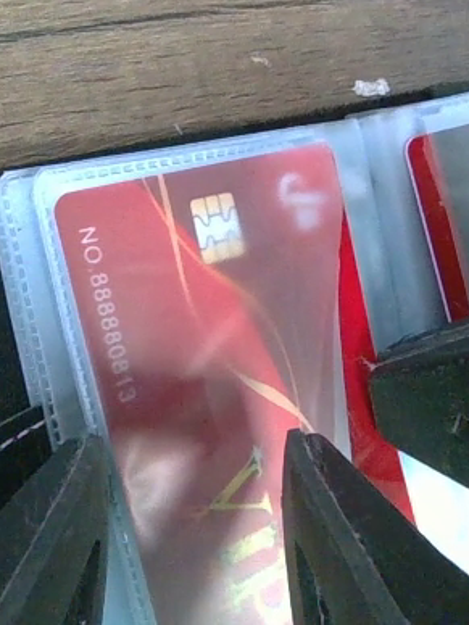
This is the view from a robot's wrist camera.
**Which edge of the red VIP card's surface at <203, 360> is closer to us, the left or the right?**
Left

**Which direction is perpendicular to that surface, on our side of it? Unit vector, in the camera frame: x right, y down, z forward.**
[0.46, 0.04, -0.89]

